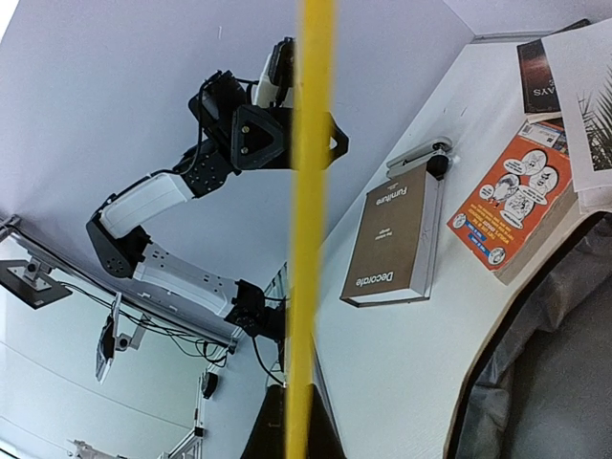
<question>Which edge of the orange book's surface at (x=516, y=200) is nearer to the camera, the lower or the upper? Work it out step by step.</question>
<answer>Normal (right, down, forward): x=-0.81, y=-0.48, z=-0.34
Result: The lower edge</answer>
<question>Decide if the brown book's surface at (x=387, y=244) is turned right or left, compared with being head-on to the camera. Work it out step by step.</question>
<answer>Normal (right, down, forward): x=-0.81, y=-0.46, z=-0.36
Result: Left</answer>
